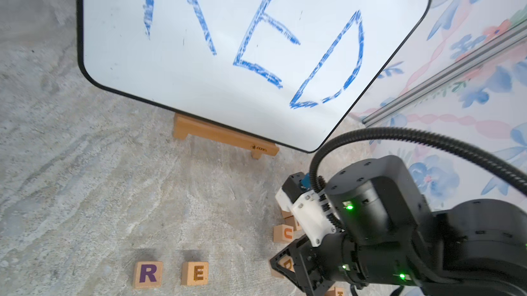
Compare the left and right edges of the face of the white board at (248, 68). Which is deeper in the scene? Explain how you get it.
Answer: Normal (right, down, forward): [0.29, 0.66, -0.69]
Result: right
